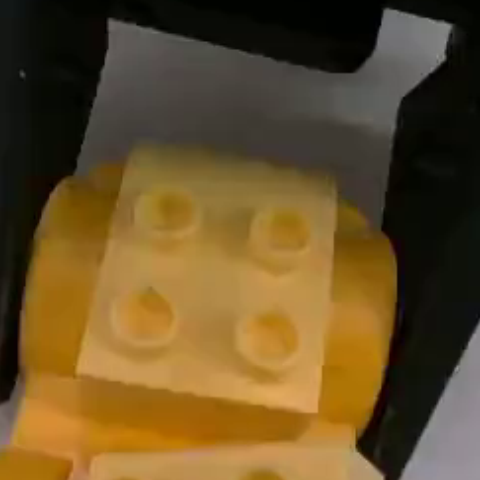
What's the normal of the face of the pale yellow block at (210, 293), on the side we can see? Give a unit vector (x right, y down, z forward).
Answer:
[0.08, -0.47, -0.88]
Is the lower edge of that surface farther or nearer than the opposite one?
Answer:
nearer
